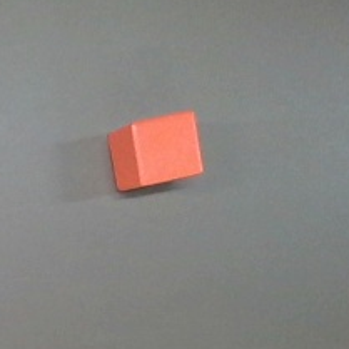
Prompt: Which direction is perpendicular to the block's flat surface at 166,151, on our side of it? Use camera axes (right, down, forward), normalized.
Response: [0.41, -0.07, -0.91]

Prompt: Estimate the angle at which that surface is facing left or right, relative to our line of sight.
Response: 24 degrees right.

